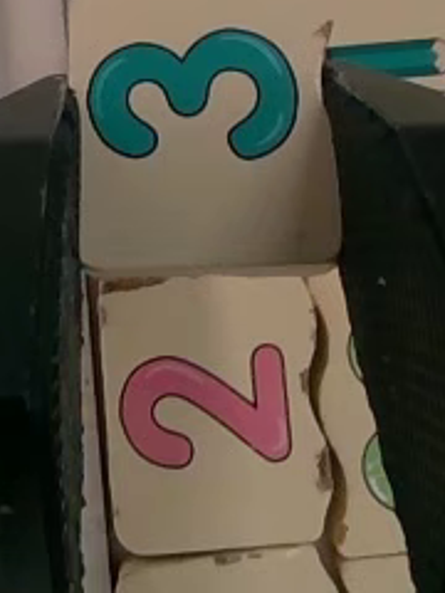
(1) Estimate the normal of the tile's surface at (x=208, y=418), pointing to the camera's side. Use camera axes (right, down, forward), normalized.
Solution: x=0.09, y=0.10, z=-0.99
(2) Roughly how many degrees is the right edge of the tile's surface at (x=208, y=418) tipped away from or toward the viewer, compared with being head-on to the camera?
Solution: Away from the viewer by 4°
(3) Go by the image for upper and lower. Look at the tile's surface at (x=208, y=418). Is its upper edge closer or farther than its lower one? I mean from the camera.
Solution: Closer
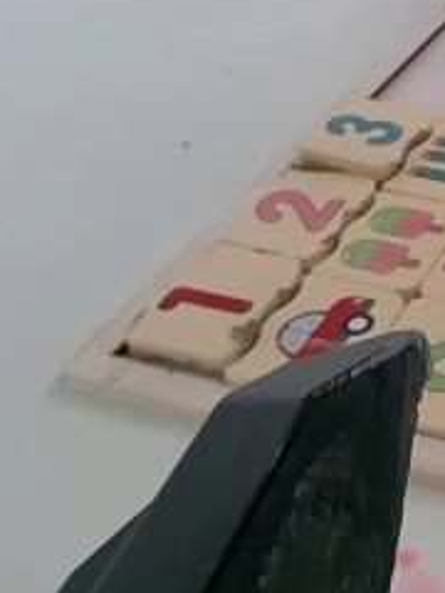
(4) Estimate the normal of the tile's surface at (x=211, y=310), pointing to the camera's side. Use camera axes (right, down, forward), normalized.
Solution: x=-0.25, y=-0.74, z=-0.62
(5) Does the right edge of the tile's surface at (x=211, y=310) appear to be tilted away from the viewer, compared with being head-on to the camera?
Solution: No
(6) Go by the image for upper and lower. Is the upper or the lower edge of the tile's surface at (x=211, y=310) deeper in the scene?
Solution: The upper edge
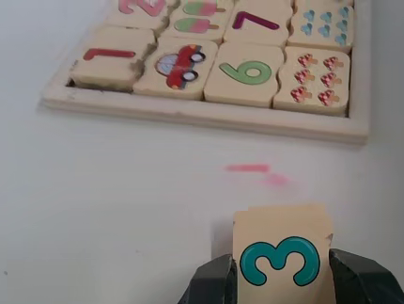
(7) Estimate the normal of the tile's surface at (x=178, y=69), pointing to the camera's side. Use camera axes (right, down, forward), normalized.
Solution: x=-0.10, y=-0.67, z=-0.74
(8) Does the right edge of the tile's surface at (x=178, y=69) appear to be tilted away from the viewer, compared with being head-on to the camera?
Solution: No
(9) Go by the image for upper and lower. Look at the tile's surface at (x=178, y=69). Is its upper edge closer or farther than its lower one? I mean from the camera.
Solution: Farther
